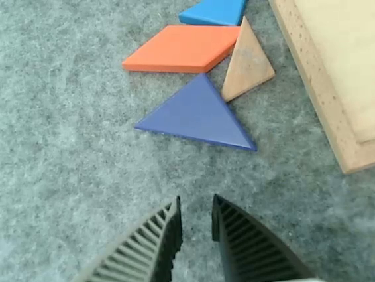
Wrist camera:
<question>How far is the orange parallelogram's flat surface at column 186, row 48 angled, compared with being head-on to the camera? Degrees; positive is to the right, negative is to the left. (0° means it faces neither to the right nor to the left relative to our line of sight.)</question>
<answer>-16</answer>
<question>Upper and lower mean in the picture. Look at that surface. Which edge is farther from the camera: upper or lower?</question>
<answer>the upper edge</answer>
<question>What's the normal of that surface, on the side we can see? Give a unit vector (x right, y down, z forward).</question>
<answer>x=-0.23, y=-0.28, z=-0.93</answer>
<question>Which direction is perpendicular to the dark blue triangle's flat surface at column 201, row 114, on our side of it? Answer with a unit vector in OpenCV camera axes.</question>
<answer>x=-0.30, y=-0.08, z=-0.95</answer>
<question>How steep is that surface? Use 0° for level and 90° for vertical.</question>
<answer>13 degrees</answer>
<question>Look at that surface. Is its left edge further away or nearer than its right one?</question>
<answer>further away</answer>
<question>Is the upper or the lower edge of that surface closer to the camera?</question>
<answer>the lower edge</answer>
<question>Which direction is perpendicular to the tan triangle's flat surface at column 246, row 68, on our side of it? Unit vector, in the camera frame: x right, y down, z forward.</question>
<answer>x=-0.11, y=-0.04, z=-0.99</answer>
